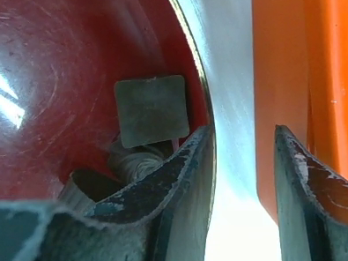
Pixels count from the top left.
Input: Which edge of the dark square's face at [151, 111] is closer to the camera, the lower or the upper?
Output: upper
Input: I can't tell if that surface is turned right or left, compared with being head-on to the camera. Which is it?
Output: right
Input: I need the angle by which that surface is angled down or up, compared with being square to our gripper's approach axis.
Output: 36 deg up
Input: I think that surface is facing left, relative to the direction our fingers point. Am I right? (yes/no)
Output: no
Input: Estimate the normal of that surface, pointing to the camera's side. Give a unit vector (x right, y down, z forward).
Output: x=0.23, y=0.34, z=-0.91
